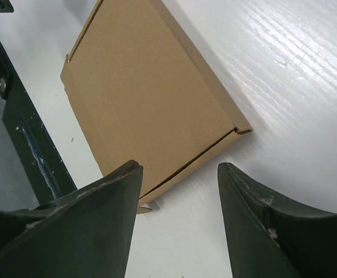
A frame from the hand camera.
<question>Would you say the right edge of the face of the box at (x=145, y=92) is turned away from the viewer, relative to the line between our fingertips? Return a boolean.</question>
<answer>false</answer>
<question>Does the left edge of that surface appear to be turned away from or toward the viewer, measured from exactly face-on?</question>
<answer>away</answer>
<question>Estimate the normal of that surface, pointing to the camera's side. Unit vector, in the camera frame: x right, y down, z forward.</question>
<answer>(-0.61, 0.12, -0.79)</answer>
